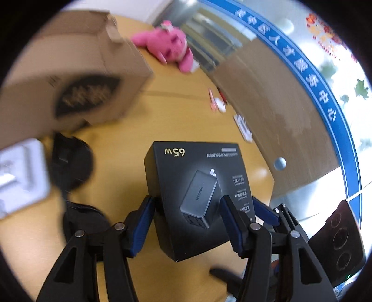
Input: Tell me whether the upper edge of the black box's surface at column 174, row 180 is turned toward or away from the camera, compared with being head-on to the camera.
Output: Away
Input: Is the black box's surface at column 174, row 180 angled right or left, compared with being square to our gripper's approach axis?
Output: Right
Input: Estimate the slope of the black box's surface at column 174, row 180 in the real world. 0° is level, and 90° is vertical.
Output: 18 degrees
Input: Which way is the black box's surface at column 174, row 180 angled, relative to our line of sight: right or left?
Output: Right
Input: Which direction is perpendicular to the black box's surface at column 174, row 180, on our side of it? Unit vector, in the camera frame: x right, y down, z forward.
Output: (0.40, -0.38, -0.83)
